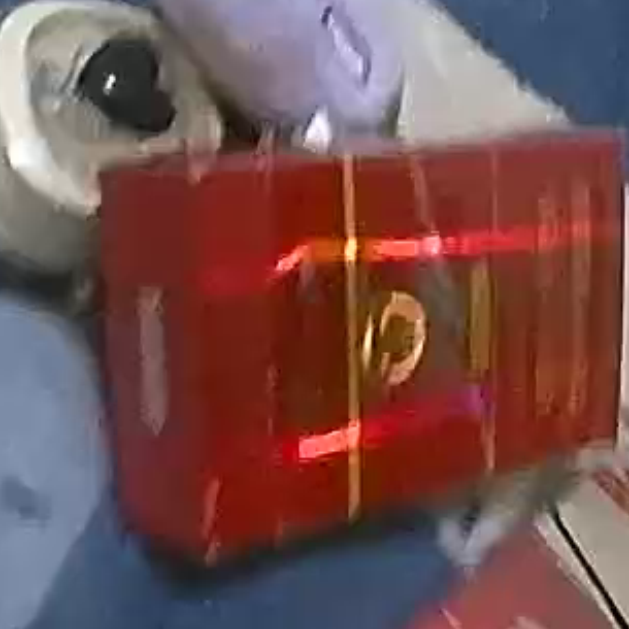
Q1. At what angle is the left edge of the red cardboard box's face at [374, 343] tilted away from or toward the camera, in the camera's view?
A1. 36 degrees toward the camera

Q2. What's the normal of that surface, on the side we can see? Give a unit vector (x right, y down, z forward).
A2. [0.55, 0.07, -0.83]

